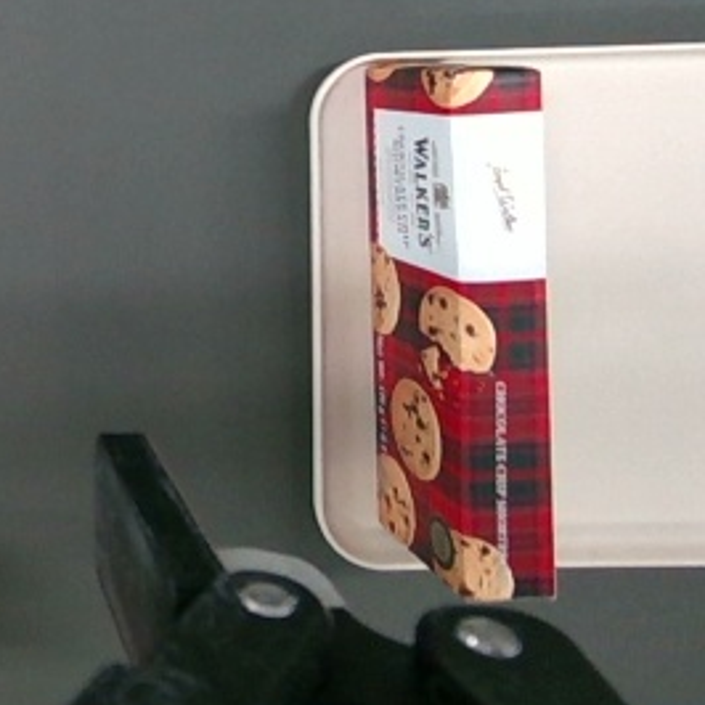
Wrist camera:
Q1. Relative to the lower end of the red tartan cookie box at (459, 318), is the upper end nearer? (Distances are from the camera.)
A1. yes

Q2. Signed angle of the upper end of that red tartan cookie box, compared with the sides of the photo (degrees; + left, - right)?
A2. 0

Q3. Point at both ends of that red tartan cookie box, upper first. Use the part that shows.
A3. (458, 61) and (459, 596)

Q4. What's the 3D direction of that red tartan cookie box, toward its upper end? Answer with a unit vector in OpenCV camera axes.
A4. (0.04, -0.97, -0.26)

